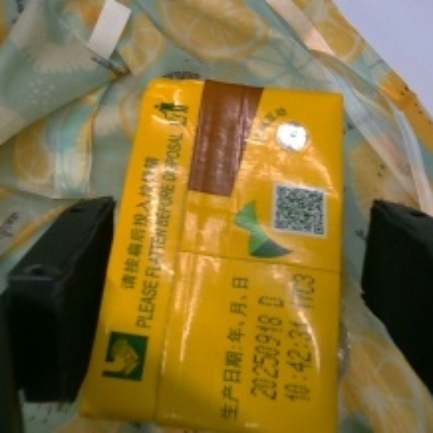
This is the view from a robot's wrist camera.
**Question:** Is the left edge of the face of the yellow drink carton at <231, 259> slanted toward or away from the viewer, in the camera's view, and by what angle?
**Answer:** 4 deg toward

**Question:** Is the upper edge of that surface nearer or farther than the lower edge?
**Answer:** farther

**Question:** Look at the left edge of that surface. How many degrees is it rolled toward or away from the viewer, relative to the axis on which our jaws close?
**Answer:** 0 deg

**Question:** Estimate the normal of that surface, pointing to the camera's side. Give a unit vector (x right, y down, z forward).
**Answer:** [0.04, -0.30, -0.95]

